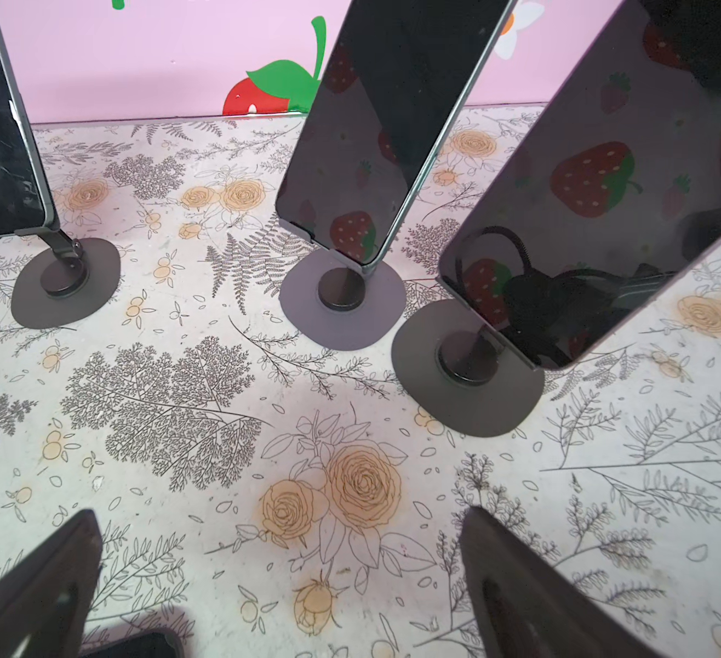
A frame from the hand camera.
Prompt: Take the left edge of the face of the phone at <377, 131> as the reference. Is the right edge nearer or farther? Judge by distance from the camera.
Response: nearer

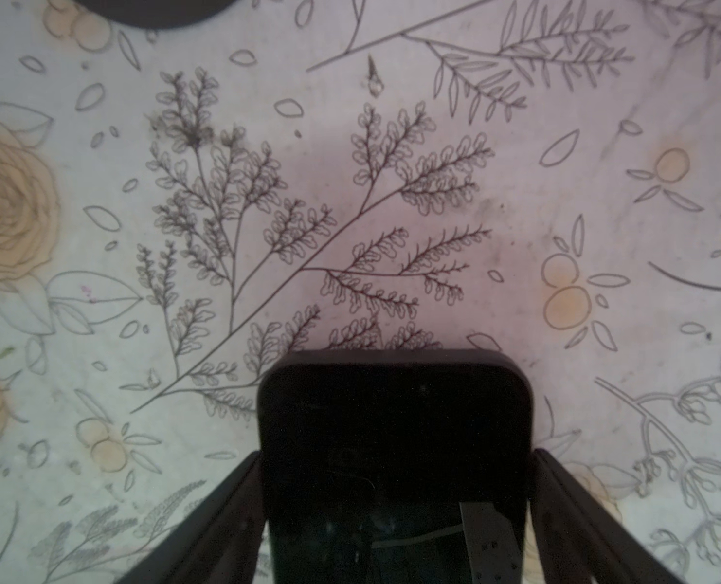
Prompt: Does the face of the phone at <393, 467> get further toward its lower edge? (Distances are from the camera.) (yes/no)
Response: yes

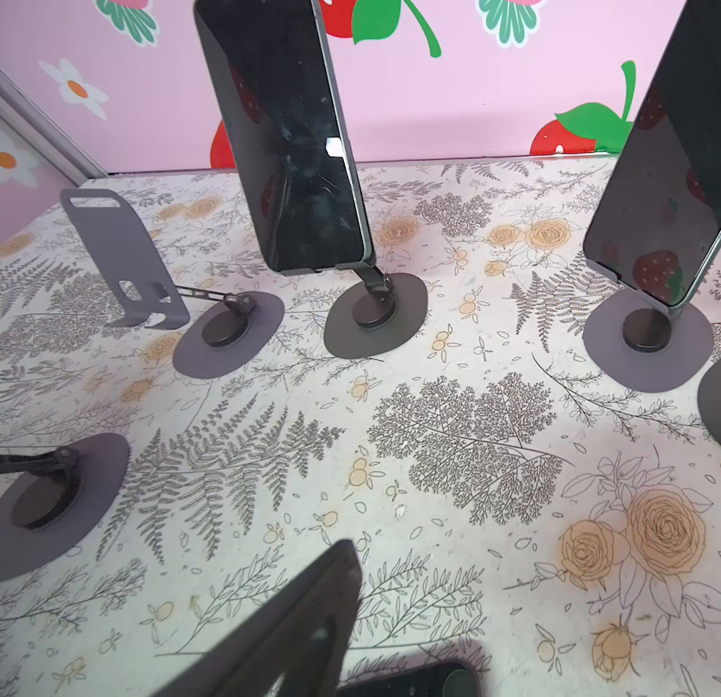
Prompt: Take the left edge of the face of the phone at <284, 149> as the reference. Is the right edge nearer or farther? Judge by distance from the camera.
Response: nearer

